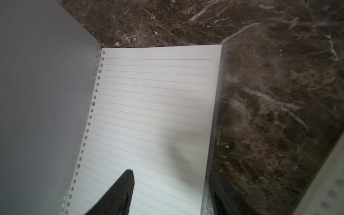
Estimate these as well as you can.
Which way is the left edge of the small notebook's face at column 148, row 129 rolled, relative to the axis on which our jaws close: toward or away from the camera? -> away from the camera
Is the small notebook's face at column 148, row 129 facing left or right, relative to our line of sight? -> left
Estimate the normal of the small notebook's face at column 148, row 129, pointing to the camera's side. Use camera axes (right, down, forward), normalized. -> x=-0.30, y=-0.16, z=-0.94
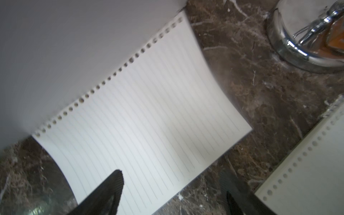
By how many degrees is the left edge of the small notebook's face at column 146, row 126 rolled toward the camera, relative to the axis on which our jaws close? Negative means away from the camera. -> -3
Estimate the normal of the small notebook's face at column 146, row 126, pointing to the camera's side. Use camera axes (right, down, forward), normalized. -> x=-0.06, y=-0.20, z=-0.98
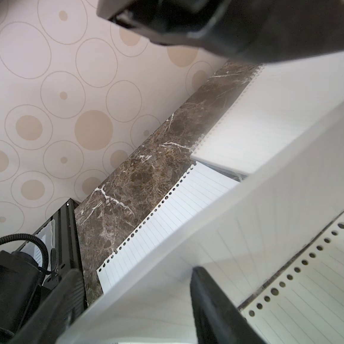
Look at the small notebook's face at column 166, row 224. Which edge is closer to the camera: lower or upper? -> the lower edge
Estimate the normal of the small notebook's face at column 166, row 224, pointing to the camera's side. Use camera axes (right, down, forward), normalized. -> x=-0.47, y=-0.63, z=-0.62
